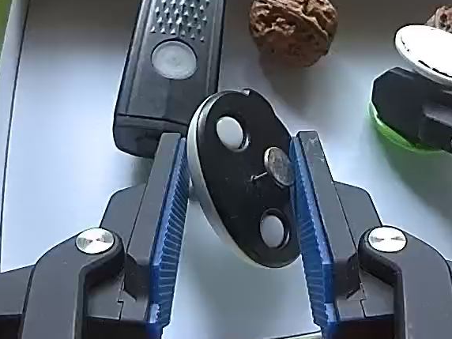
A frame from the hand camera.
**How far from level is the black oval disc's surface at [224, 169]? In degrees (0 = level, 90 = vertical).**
24°

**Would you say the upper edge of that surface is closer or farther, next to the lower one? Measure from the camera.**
Farther

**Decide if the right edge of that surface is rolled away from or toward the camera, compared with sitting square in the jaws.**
Away

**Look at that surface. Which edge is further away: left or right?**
Right

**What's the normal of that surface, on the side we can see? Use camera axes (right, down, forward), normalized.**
(0.57, -0.26, -0.78)

